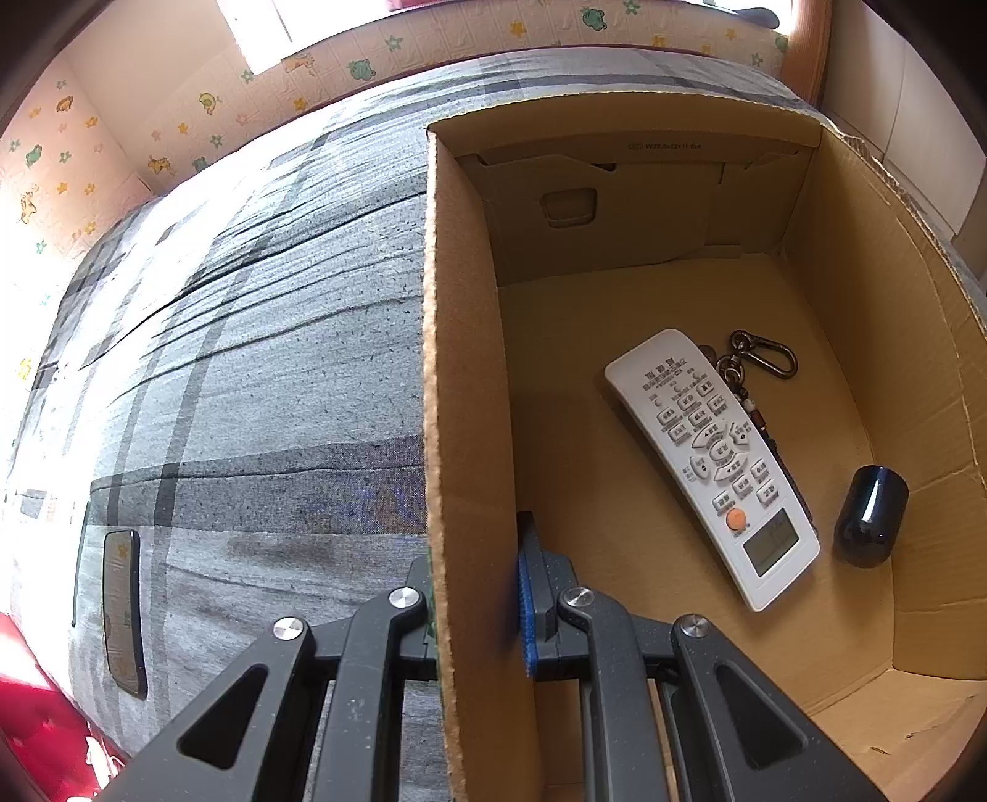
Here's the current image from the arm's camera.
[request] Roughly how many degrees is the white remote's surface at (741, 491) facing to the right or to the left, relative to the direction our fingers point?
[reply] 14° to the left
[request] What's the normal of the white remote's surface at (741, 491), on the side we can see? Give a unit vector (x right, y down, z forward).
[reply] x=-0.17, y=-0.35, z=-0.92
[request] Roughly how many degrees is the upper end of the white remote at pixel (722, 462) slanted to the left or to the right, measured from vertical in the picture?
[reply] 32° to the left
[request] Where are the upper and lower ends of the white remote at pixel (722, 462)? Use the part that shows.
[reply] (636, 342) and (791, 591)
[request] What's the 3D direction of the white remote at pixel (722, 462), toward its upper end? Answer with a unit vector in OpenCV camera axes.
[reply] x=-0.49, y=-0.78, z=0.39
